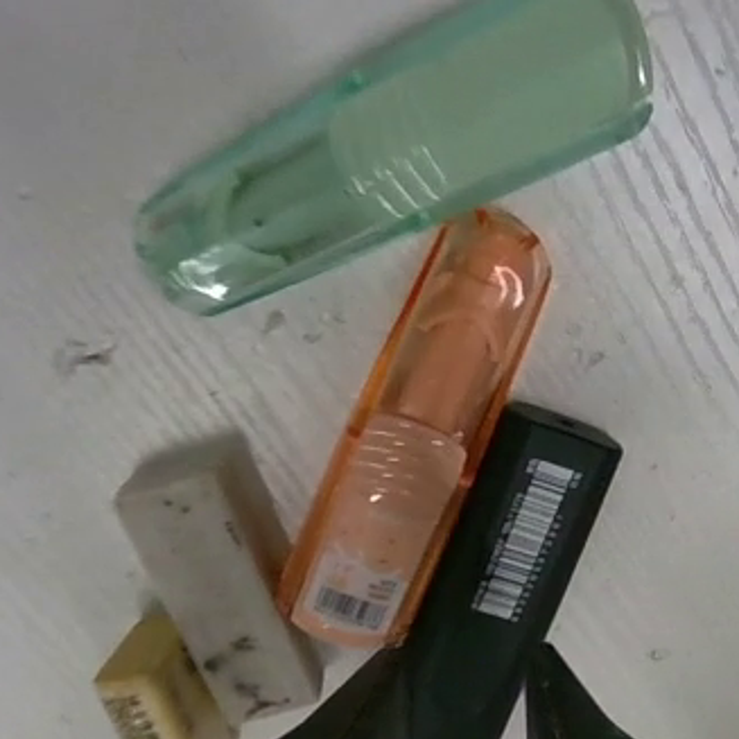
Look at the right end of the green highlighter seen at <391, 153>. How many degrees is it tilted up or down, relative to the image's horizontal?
25 deg up

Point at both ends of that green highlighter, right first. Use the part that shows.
<646, 37> and <145, 267>

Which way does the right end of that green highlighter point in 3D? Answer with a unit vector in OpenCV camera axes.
x=0.90, y=-0.38, z=-0.23

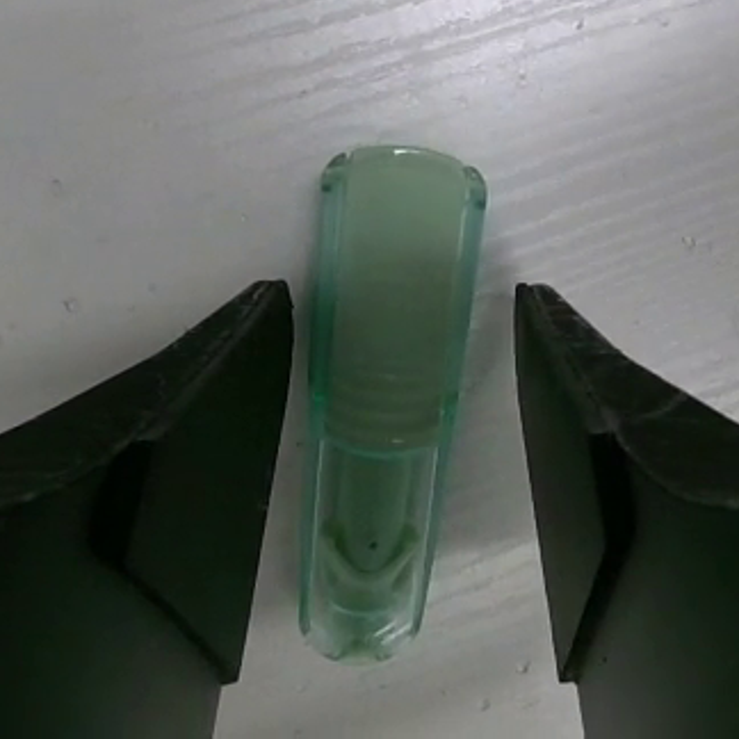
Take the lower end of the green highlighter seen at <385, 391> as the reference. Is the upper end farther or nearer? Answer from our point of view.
nearer

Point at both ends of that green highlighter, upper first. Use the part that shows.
<411, 148> and <356, 661>

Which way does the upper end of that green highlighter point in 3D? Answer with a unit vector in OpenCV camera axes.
x=0.10, y=-0.96, z=-0.25

